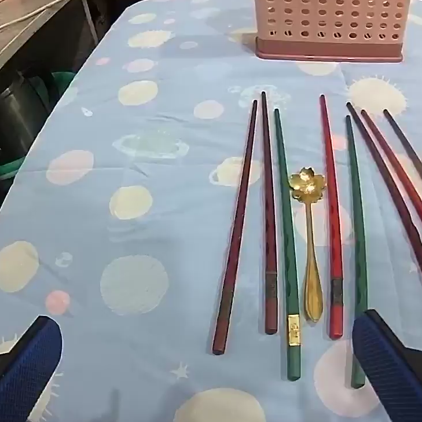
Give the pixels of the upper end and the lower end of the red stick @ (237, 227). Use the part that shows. (255, 99) and (216, 354)
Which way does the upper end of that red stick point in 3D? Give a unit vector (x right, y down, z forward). [0.17, -0.80, 0.58]
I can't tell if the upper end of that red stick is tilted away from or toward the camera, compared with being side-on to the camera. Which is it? away
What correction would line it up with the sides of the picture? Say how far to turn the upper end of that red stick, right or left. turn it left by 9 degrees
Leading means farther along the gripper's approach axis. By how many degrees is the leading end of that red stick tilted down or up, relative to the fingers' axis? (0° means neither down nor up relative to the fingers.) up by 39 degrees
